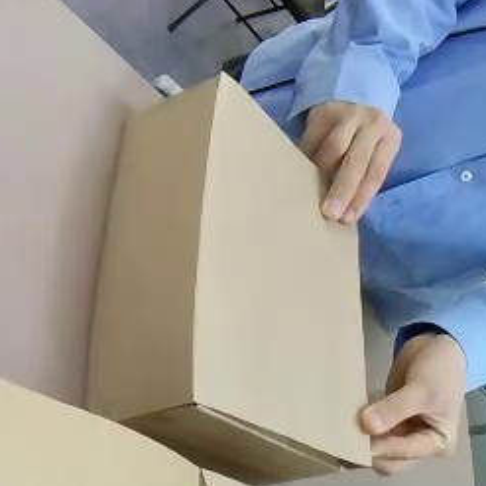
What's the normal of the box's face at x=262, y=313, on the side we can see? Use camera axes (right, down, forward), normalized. (0.84, -0.28, -0.48)
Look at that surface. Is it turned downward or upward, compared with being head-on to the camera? Up.
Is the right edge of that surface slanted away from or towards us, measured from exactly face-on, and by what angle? 61° away.
